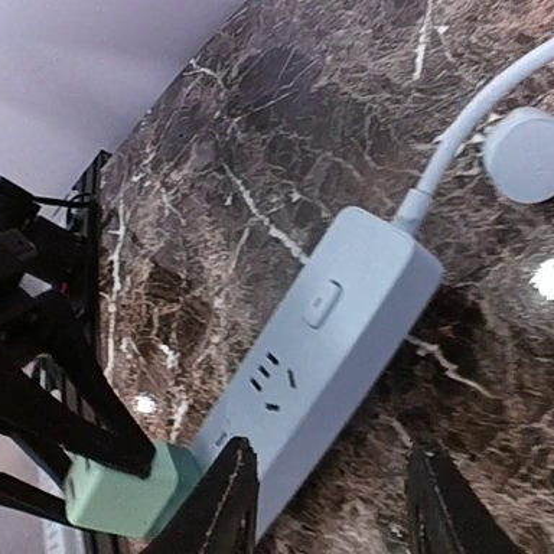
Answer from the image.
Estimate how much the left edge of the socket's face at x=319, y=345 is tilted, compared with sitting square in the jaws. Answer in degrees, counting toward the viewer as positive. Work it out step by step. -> Normal (right, down, forward): (-0.69, -0.34, -0.64)
Line between the fingertips: (0.99, 0.00, -0.12)
Result: -37
